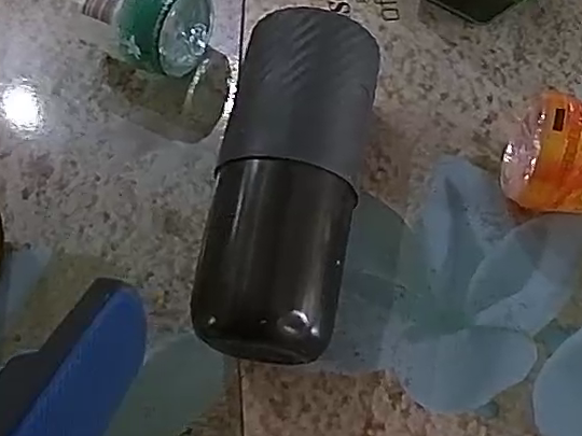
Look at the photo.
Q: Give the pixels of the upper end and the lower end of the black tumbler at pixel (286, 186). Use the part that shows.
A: (324, 11) and (255, 361)
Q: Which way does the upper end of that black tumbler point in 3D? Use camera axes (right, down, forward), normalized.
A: [0.18, -0.93, 0.31]
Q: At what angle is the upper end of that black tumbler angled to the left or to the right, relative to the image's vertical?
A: right by 11°
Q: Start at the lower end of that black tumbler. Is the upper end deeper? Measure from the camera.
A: yes
